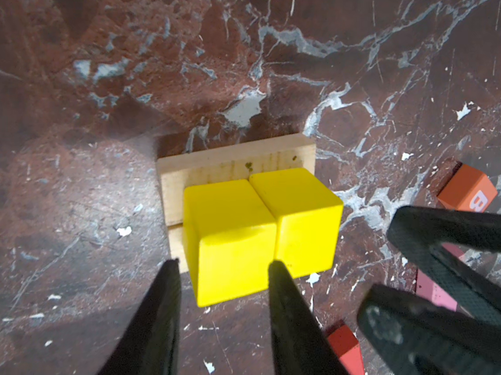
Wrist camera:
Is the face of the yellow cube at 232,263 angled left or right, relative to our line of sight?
Right.
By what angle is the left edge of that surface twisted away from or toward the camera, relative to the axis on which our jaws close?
Toward by 18 deg.
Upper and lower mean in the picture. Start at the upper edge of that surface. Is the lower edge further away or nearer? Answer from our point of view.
Further away.
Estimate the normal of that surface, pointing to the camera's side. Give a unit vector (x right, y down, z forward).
[0.39, 0.49, -0.78]
